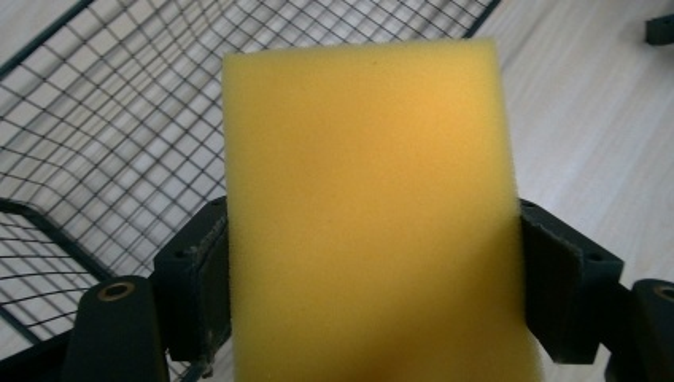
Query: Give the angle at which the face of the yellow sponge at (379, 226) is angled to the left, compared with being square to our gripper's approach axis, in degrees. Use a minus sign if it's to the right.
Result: -2
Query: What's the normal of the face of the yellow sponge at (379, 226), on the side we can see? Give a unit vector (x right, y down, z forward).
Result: [0.04, -0.05, -1.00]
